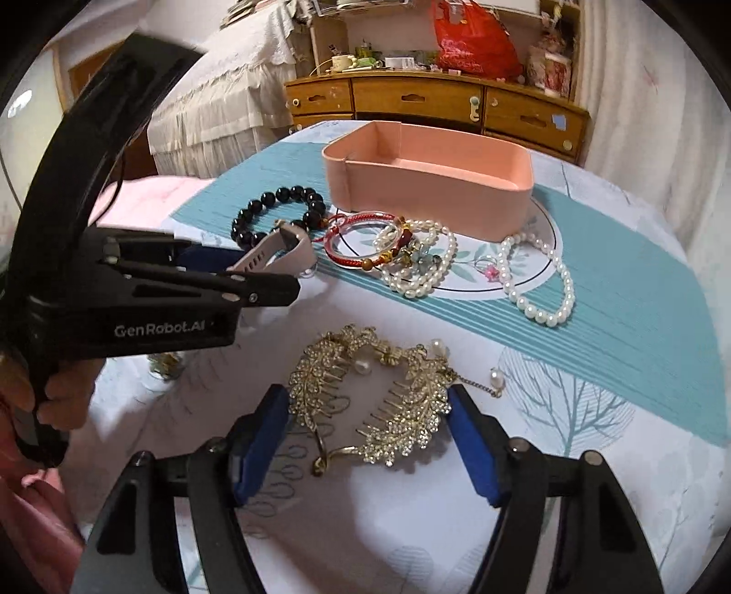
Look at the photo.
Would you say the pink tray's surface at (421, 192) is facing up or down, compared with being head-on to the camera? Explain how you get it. Normal (right, down, forward): [-0.41, 0.73, -0.54]
Result: Down
